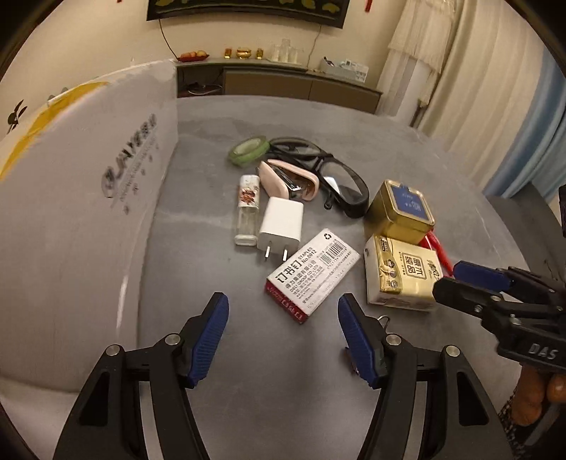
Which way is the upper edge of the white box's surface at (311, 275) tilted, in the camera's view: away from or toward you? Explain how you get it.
Normal (right, down, forward): x=0.17, y=-0.63, z=-0.76
Result: Away from me.
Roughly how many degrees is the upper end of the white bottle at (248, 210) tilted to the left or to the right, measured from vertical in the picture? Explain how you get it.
Ends: upper (251, 174); lower (246, 245)
Result: To the right by 4 deg.
